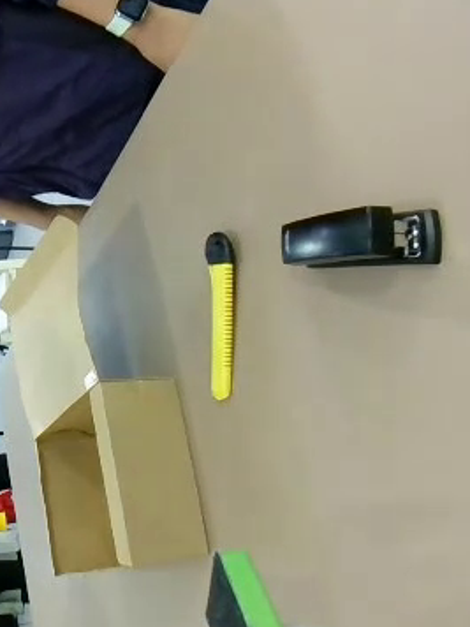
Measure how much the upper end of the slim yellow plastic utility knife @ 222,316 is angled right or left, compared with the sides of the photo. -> 0 degrees
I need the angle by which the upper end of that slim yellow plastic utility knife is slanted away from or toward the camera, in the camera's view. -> 10 degrees toward the camera
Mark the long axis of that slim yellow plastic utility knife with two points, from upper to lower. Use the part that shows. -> 221,233 and 221,399
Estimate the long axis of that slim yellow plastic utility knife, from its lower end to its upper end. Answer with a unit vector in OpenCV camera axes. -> x=0.01, y=-0.99, z=-0.16
